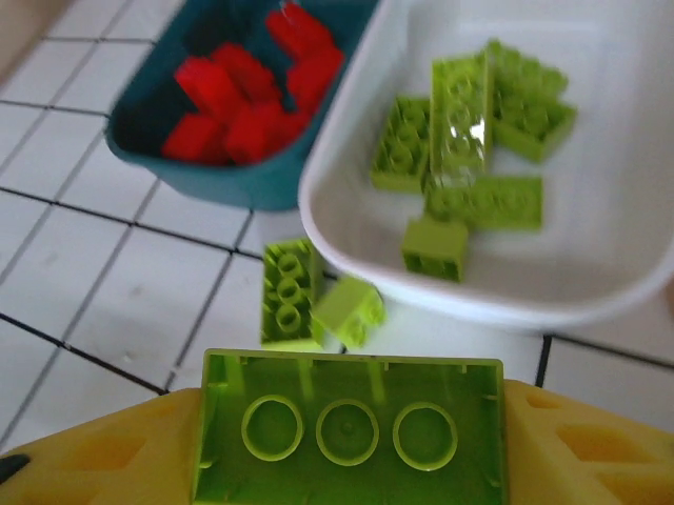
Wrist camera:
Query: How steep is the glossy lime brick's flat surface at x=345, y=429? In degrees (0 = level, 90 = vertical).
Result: 18°
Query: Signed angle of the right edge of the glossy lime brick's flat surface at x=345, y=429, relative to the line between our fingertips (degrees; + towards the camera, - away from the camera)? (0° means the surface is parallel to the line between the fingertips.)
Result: 1
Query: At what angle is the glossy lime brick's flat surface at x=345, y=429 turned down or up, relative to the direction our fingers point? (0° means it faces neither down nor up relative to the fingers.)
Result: up by 41°
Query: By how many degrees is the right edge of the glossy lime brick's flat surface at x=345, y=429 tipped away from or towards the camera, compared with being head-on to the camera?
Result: towards by 1°
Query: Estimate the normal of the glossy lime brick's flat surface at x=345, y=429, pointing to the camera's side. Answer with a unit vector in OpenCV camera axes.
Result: x=-0.04, y=-0.26, z=-0.96
